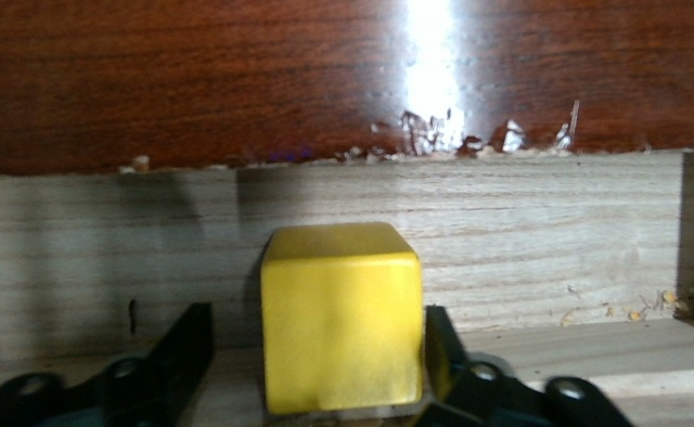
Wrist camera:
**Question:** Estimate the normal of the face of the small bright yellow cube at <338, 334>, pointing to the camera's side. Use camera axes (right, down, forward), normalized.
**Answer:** x=0.08, y=0.15, z=-0.99

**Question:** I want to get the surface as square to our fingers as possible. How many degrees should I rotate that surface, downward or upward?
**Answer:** Turn it down by 4°

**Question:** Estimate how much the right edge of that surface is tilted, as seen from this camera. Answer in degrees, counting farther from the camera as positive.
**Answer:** 4

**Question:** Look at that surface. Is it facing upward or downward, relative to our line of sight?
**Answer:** Down

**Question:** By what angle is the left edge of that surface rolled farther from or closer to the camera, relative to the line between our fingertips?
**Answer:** Closer by 5°

